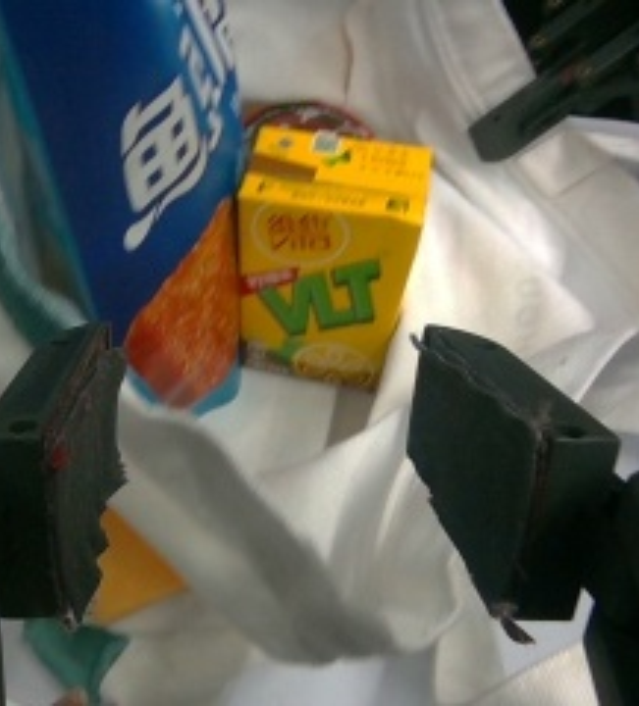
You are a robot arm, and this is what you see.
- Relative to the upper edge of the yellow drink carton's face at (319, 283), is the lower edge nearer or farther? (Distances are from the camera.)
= Farther.
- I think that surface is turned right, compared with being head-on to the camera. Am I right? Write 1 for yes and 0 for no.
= 0
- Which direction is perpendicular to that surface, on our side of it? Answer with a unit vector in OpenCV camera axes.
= [-0.17, 0.78, -0.60]
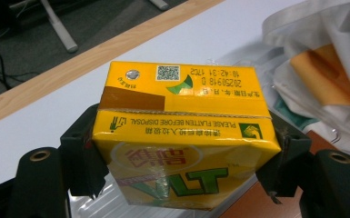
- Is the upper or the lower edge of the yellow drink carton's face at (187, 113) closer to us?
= Lower.
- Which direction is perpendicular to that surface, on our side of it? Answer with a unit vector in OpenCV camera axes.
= [0.07, -0.51, -0.86]
